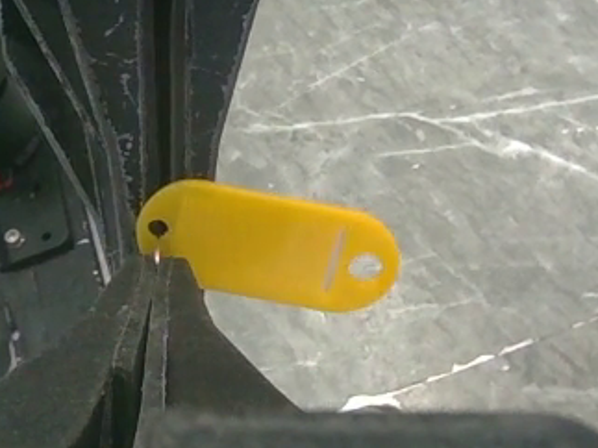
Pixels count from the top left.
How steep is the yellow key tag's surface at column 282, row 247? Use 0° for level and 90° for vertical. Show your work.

Normal (right, down, forward): [0.17, 0.46, -0.87]
Up: [-0.11, -0.48, -0.87]
Result: 59°

